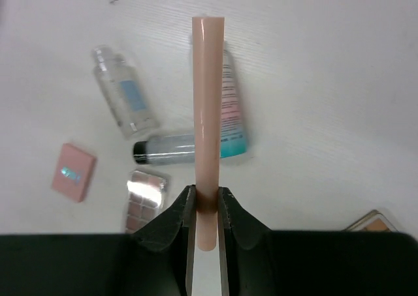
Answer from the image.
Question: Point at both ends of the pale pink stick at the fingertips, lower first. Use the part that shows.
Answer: 205,250 and 207,17

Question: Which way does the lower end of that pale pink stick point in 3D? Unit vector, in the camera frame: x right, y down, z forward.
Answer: x=-0.01, y=0.89, z=0.46

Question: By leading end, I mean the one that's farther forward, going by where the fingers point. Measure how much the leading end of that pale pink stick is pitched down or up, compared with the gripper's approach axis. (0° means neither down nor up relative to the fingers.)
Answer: up by 70 deg

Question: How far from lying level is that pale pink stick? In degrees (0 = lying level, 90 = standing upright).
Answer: 21 deg

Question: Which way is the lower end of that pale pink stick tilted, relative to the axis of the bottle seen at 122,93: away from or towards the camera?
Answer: away

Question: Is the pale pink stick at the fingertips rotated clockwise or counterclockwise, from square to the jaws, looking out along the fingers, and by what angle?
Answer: clockwise by 1 deg

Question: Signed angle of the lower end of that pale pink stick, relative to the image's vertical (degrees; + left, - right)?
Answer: 1

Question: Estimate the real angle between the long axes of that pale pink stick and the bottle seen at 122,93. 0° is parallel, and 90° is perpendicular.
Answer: 39 deg

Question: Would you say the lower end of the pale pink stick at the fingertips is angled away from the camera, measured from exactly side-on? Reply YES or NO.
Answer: YES

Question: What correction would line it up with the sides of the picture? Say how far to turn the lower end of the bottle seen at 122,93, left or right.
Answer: turn it left by 24 deg

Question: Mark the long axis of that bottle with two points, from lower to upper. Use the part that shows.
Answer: 141,136 and 101,45

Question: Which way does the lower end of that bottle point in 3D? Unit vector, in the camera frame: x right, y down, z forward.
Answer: x=0.41, y=0.91, z=-0.06

